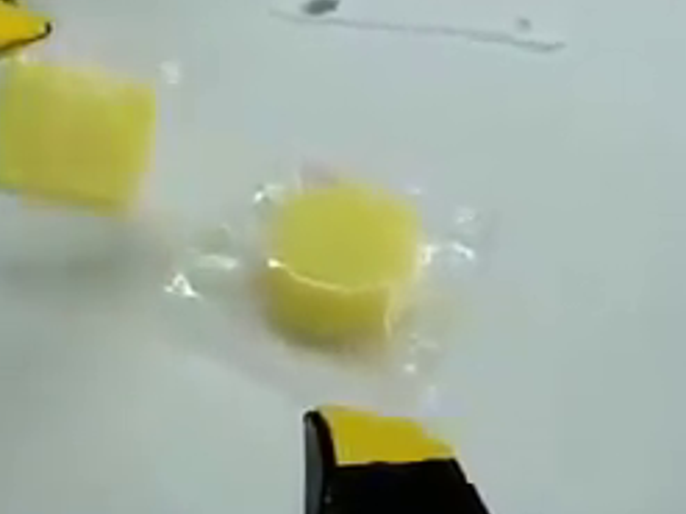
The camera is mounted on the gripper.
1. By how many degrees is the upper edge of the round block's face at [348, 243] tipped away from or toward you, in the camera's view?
41° away
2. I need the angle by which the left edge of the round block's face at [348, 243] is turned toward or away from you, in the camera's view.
3° away
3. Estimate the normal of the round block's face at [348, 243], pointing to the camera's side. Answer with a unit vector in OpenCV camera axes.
x=-0.05, y=-0.64, z=-0.77
